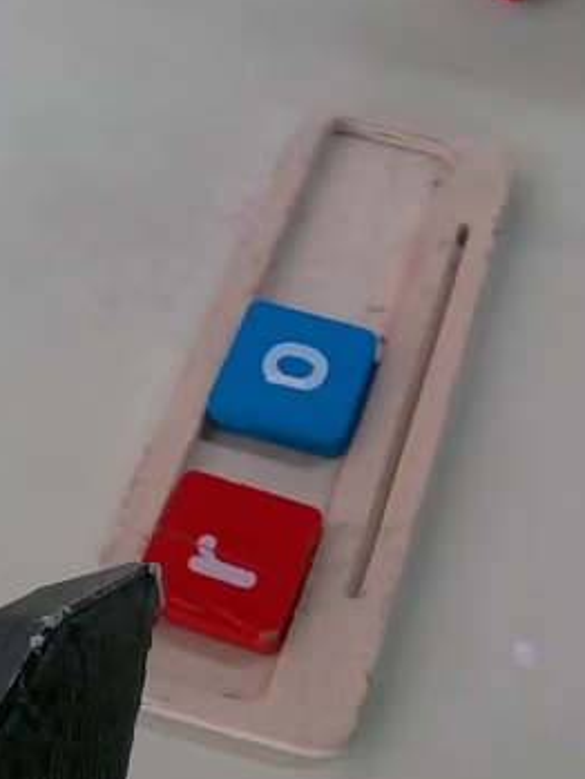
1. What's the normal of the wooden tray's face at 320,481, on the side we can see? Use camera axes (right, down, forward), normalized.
x=-0.05, y=-0.57, z=-0.82
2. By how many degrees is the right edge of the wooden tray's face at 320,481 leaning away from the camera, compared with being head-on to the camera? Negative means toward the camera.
-2
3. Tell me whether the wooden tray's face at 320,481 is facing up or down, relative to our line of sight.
up
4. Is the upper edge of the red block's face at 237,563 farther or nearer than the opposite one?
farther
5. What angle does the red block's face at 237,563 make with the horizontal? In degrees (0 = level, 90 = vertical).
0 degrees
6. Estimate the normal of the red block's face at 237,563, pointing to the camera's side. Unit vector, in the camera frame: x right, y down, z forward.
x=-0.02, y=-0.56, z=-0.83
